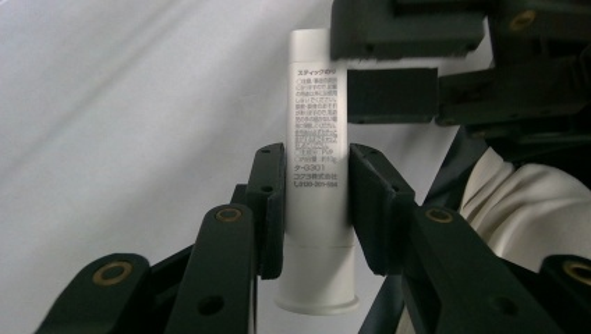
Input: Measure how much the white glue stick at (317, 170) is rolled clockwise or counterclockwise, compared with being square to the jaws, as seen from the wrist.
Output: Counterclockwise by 3°
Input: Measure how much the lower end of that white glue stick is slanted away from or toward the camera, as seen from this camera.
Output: Away by 3°
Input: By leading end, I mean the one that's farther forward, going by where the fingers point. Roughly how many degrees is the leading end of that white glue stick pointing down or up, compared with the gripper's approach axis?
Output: Up by 73°
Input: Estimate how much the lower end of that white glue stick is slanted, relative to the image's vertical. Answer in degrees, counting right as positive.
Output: 2
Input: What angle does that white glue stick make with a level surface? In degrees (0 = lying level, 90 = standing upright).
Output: 6°
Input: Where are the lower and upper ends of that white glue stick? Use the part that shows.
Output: (322, 314) and (312, 29)
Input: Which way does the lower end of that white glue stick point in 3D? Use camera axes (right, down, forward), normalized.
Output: x=0.04, y=1.00, z=0.03
